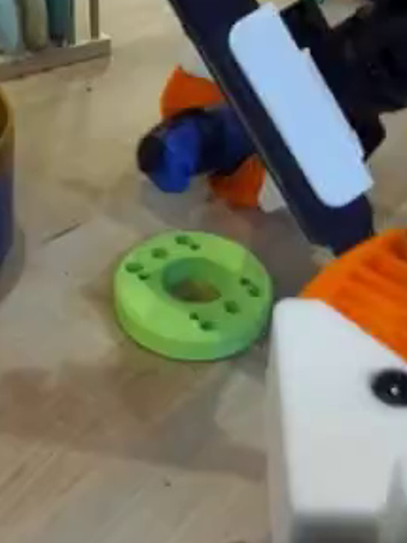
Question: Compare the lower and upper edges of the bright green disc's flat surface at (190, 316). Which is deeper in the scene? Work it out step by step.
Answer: Normal (right, down, forward): [0.09, -0.73, -0.68]
Result: upper

